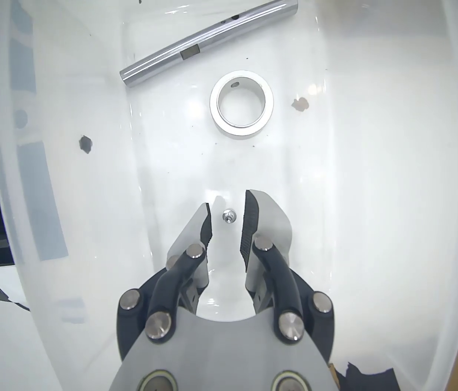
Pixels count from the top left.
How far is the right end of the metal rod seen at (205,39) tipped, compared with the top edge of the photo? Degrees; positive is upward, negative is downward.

24

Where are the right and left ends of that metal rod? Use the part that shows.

(297,1) and (122,80)

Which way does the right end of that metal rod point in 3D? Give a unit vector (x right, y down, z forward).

[0.91, -0.40, -0.09]

